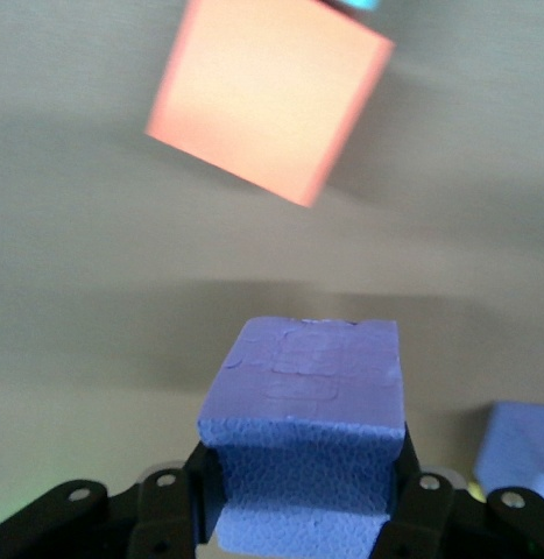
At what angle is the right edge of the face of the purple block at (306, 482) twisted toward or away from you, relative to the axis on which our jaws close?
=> toward by 6°
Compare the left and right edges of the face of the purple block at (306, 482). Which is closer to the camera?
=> right
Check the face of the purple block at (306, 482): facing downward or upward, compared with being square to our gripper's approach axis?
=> down
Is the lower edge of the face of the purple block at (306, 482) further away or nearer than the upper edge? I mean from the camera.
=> further away
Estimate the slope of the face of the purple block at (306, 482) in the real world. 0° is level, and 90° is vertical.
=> 7°
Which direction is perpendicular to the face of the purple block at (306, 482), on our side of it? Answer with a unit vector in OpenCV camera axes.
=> (-0.23, 0.38, -0.90)
